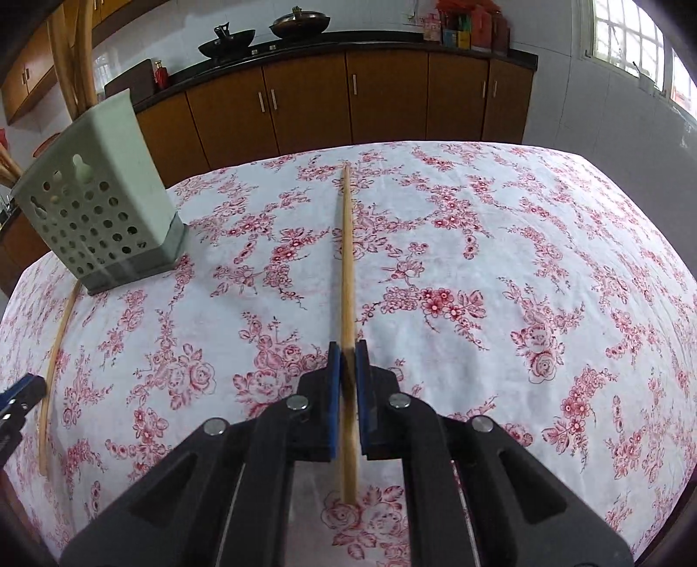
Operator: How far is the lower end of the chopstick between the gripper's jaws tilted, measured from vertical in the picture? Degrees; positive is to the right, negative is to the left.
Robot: 1
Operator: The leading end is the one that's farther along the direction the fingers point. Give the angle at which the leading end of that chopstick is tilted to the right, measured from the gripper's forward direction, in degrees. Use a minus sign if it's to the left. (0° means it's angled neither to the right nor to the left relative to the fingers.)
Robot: 0
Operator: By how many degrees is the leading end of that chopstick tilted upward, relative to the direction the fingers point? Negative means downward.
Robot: 36
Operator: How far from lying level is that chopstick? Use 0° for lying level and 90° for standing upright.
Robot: 0 degrees
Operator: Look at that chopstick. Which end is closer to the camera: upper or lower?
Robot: the lower end
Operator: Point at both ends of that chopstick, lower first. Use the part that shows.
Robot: 350,504 and 346,163
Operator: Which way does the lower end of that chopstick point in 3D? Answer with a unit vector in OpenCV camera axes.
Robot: x=0.01, y=0.77, z=-0.63
